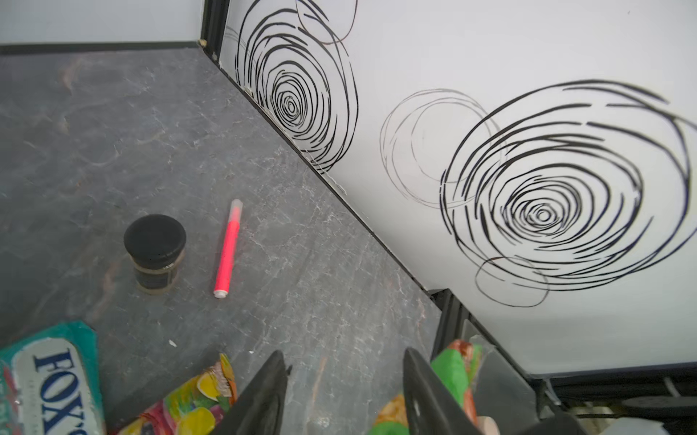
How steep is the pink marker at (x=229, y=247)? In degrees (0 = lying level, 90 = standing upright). 1°.
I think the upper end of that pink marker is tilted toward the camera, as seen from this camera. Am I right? No.
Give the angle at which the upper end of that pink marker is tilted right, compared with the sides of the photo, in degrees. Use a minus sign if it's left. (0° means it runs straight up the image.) 10
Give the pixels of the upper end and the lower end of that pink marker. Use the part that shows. (x=238, y=199) and (x=220, y=298)
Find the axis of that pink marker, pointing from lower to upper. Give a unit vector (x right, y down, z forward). (-0.09, -0.83, 0.55)
